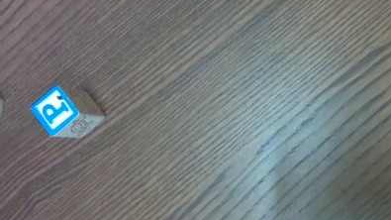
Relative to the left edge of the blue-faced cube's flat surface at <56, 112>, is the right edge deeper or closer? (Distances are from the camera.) closer
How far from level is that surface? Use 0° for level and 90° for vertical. 2°
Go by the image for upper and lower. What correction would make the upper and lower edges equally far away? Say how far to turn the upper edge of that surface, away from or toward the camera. turn it 7° toward the camera
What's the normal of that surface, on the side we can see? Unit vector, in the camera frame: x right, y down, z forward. x=-0.37, y=-0.11, z=-0.92
